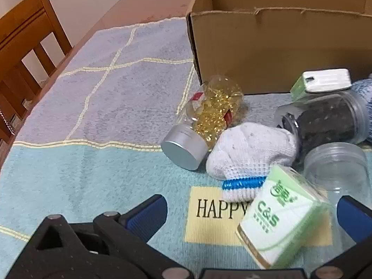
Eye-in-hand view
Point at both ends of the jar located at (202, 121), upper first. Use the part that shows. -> (231, 79) and (174, 162)
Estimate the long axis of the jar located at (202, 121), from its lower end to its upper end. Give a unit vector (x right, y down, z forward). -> x=0.49, y=-0.71, z=0.50
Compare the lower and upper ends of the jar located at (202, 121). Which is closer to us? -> Lower
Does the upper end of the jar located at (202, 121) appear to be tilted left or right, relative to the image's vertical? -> Right
